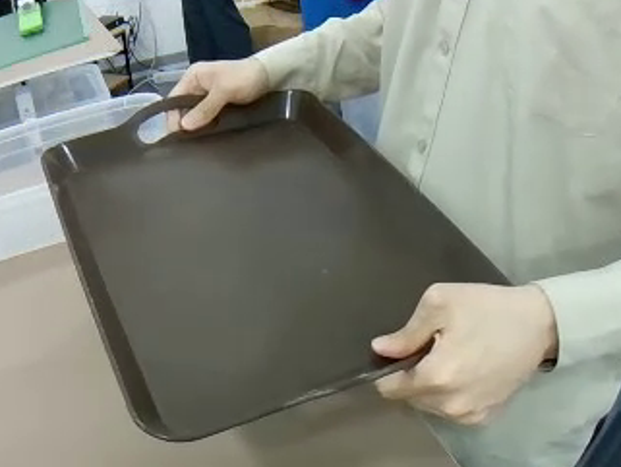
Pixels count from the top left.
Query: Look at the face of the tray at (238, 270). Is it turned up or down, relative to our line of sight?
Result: Up.
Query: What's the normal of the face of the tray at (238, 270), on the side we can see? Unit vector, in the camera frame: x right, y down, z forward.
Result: [0.06, -0.80, -0.59]
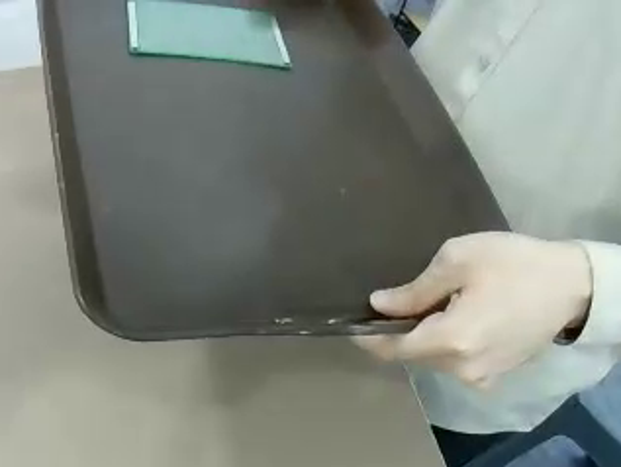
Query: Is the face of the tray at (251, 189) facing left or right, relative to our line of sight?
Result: Right.
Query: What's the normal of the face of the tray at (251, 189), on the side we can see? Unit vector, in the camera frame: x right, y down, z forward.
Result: [0.35, -0.63, -0.70]
